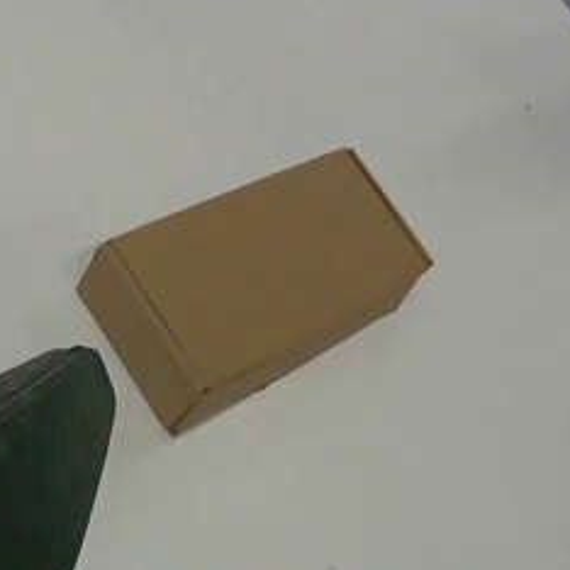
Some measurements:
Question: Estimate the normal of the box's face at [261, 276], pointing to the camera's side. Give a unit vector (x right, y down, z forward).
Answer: (0.42, -0.44, -0.79)

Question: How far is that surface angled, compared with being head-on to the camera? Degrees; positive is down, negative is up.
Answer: -29

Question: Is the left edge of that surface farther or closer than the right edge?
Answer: closer

